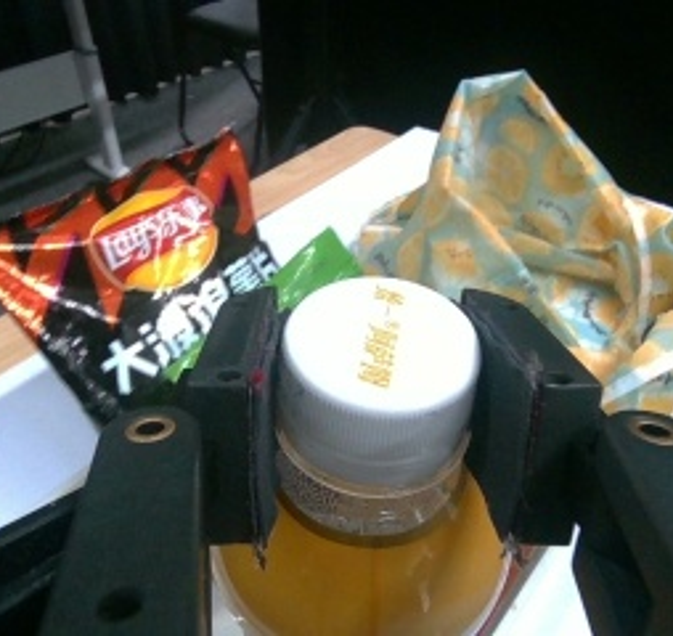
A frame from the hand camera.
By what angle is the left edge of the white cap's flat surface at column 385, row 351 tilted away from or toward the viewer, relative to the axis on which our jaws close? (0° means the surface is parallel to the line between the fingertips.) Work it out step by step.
Normal (right, down, forward): x=0.08, y=-0.73, z=-0.68
Line between the fingertips: x=1.00, y=0.00, z=0.04
Result: Toward the viewer by 3°.
